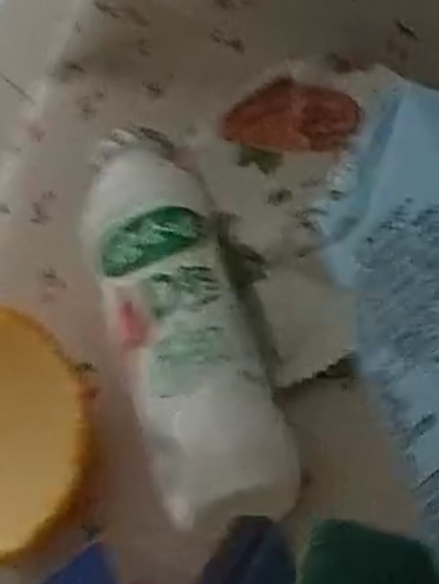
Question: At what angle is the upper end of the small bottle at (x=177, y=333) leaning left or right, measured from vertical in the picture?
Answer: left by 18°

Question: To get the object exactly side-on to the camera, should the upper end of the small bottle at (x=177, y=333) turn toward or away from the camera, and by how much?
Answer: turn it toward the camera by 34°

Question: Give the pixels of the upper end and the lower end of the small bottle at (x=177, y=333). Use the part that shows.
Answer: (x=121, y=132) and (x=247, y=529)

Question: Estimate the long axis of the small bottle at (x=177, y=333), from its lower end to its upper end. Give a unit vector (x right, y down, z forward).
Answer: [-0.28, -0.79, 0.55]

